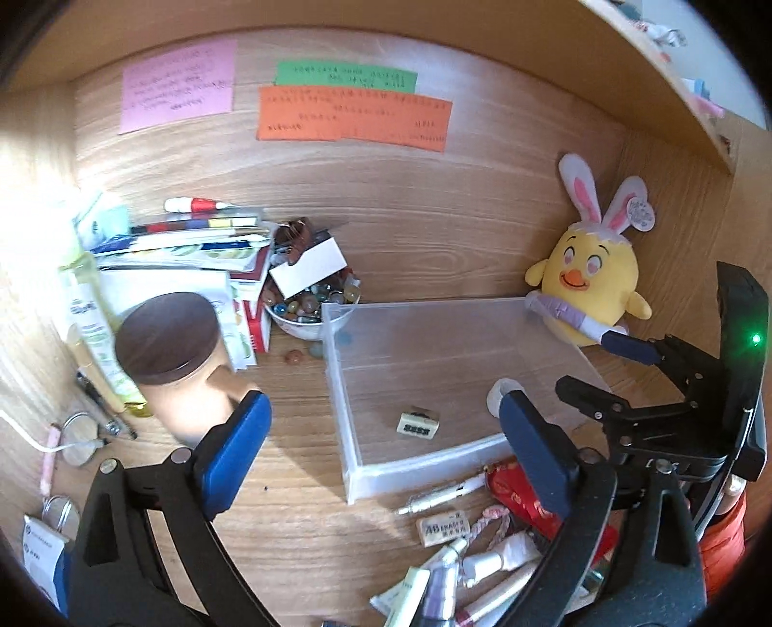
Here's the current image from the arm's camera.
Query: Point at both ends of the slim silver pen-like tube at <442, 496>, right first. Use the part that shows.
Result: <487, 476> and <395, 512>
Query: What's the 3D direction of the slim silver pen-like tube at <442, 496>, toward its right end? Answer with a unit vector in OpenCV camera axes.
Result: [0.94, -0.12, 0.33]
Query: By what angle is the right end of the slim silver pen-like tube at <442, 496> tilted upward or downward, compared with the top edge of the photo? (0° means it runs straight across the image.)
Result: upward by 21°
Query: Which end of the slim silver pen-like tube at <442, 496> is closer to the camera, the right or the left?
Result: the left end
